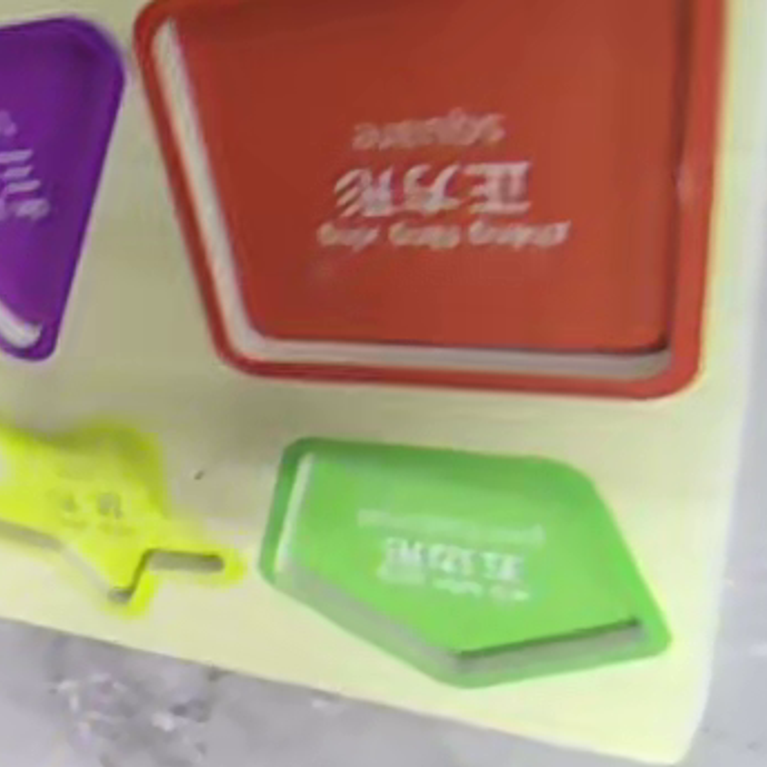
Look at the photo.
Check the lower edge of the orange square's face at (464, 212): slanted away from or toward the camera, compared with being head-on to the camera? Away from the camera
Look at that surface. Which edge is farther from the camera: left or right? The left edge
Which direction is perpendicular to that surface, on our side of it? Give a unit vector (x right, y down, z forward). (-0.30, 0.67, -0.68)
